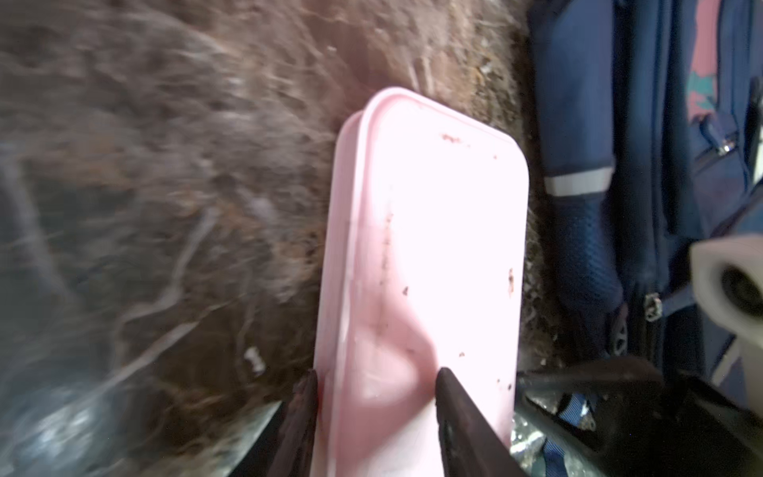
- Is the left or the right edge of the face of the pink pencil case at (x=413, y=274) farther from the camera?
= the right edge
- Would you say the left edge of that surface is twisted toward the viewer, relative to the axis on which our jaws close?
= yes
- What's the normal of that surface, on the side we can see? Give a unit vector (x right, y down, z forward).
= (0.46, 0.01, -0.89)
